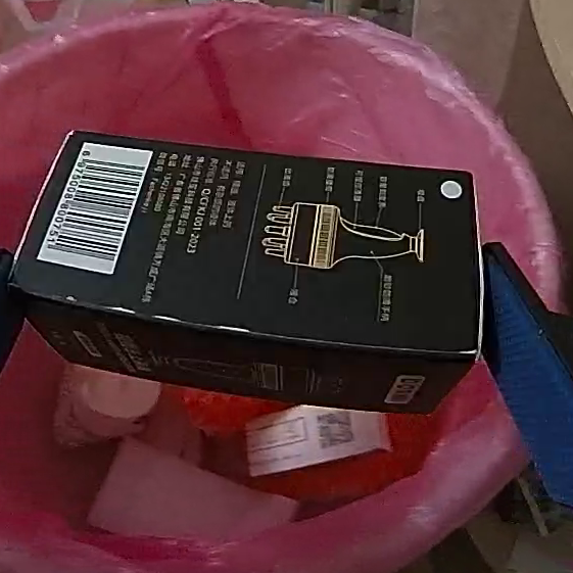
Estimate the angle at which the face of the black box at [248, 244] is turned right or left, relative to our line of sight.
left by 3 deg
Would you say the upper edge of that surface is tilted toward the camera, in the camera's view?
no
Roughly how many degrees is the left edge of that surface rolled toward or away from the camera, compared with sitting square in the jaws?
away by 3 deg
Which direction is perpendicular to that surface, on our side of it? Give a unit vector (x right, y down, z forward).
[0.00, -0.41, -0.91]
